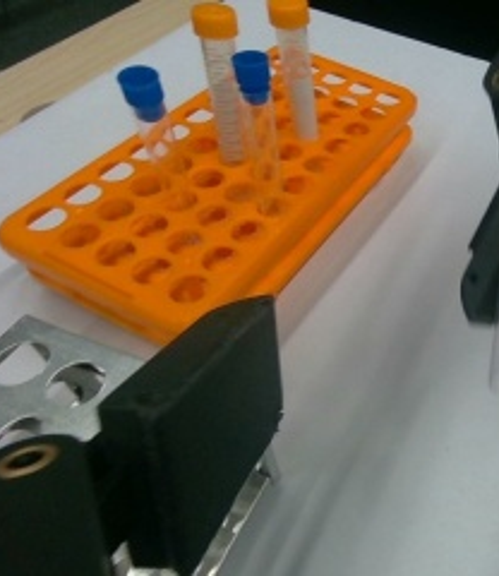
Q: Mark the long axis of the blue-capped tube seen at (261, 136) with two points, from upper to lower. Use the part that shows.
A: (251, 51) and (270, 214)
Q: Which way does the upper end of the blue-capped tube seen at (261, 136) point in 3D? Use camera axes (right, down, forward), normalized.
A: (-0.12, -0.67, -0.73)
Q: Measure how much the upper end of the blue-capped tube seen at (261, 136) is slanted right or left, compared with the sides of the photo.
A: Left by 7 degrees.
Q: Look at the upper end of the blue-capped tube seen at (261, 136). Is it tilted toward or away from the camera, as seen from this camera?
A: Toward.
